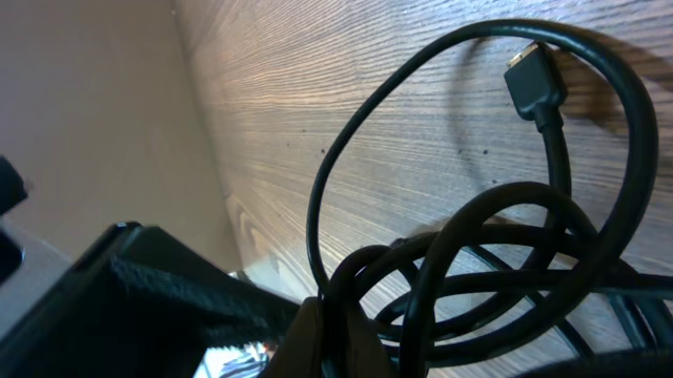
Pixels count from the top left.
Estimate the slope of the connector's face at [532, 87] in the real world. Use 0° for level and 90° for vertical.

8°.

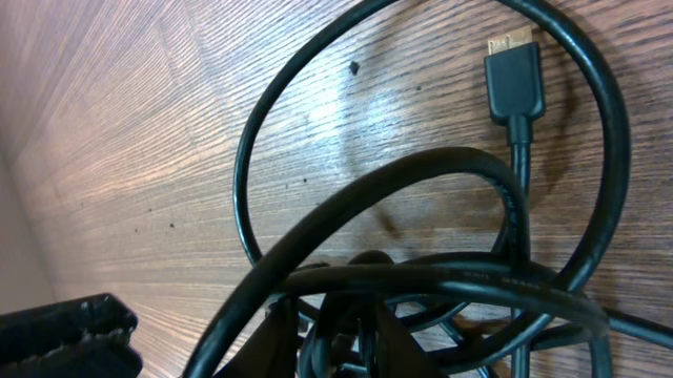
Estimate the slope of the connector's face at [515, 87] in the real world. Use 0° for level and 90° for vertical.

6°.

